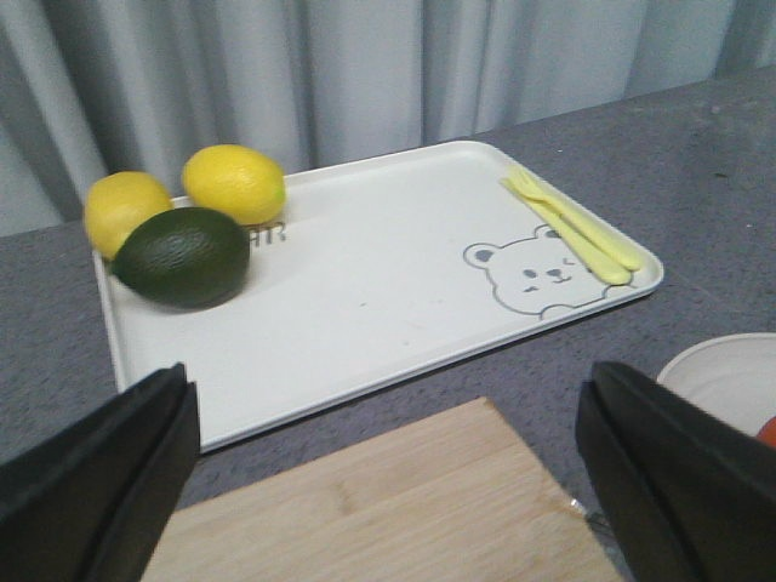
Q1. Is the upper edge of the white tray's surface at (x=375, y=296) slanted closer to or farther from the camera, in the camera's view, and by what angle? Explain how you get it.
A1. Normal (right, down, forward): (0.01, -0.78, -0.63)
Result: 51 deg farther.

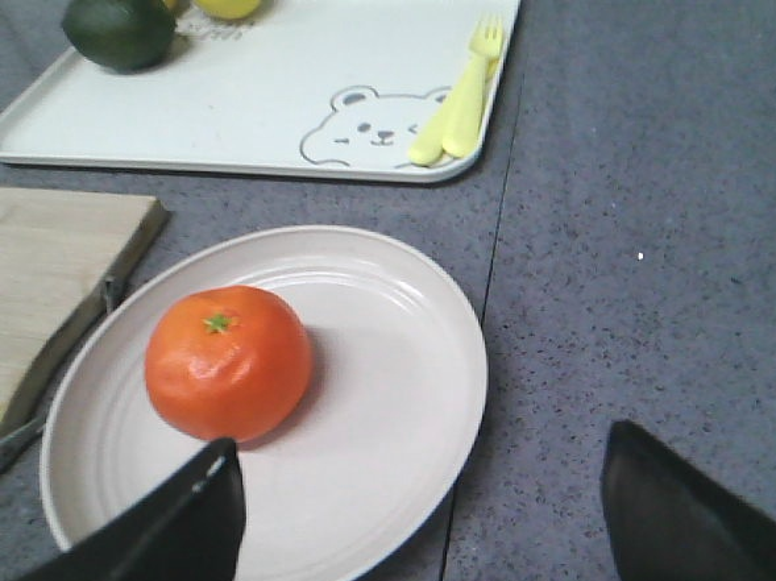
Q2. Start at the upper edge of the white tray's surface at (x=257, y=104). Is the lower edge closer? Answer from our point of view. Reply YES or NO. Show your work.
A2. Normal (right, down, forward): (-0.16, -0.65, -0.74)
Result: YES

